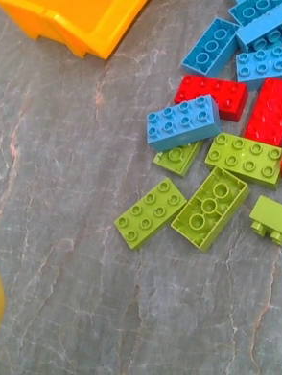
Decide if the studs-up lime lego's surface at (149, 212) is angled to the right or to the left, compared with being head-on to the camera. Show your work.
Normal (right, down, forward): x=-0.40, y=-0.31, z=-0.86
Result: left
